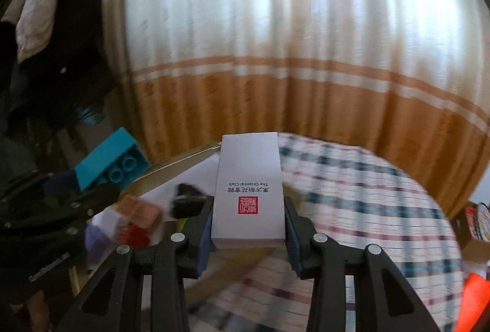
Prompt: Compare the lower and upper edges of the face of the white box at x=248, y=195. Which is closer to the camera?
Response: lower

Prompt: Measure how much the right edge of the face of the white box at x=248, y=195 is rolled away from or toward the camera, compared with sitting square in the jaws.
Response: 4 degrees toward

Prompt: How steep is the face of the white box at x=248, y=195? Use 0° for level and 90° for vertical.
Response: 18 degrees

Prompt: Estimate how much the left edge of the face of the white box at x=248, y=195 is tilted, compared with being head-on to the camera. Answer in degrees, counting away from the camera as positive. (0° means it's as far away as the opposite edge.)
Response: 4

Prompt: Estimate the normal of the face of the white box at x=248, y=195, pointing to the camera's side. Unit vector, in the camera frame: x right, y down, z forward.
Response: (-0.08, -0.57, -0.82)

